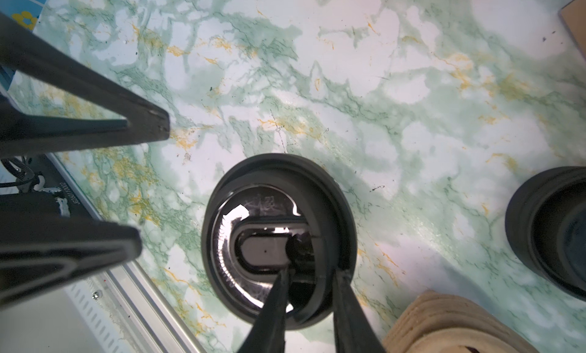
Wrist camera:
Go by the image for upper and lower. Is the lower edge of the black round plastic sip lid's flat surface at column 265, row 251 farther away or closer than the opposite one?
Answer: Farther away
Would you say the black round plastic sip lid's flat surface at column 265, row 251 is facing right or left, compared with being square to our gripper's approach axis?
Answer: Left
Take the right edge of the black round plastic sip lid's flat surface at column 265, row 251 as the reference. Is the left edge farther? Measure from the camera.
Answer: Yes
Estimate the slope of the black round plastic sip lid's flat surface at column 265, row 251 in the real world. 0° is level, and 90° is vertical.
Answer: 5 deg
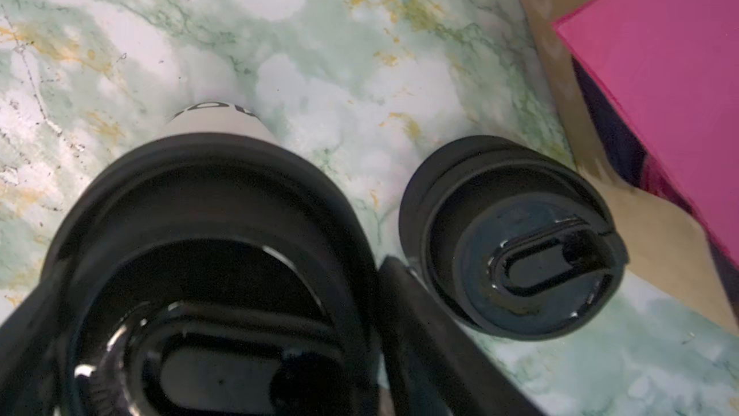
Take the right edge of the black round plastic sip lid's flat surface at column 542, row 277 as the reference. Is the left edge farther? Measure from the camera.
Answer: No
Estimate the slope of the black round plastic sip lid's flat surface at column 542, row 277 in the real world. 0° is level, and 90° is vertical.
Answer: 8 deg
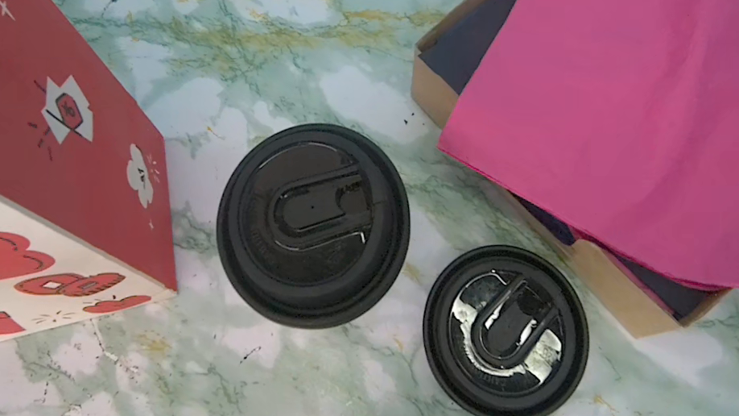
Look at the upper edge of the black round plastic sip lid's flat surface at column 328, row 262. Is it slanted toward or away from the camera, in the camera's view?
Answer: Away
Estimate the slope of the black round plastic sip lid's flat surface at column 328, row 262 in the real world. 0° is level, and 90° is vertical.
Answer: 2 deg
